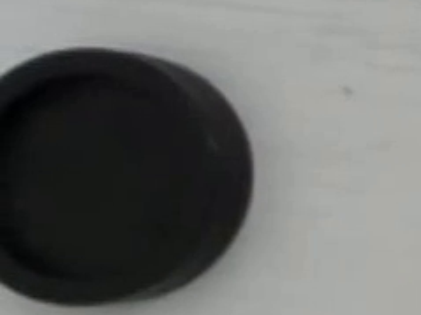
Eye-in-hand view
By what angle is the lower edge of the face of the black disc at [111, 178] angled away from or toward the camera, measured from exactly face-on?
3° toward the camera.
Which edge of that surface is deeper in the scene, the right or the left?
The left edge.
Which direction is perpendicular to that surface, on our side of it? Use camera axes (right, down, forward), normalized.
[-0.54, -0.05, -0.84]
